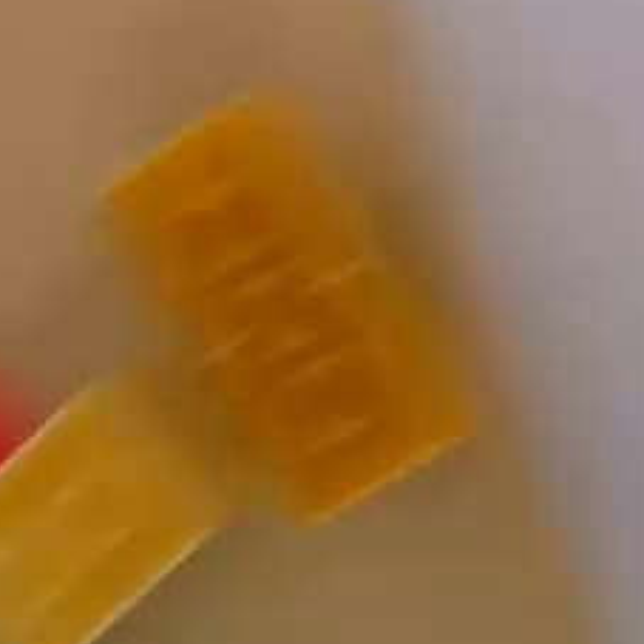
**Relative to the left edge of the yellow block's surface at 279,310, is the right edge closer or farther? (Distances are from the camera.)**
closer

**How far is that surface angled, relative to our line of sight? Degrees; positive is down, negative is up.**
12

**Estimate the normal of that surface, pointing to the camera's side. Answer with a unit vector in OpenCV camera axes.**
(-0.33, 0.21, -0.92)

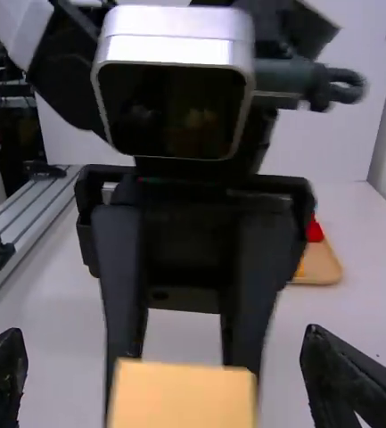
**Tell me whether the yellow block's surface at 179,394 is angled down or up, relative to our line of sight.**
up

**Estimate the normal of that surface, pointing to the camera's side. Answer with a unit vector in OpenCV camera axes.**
(0.06, -0.59, -0.81)

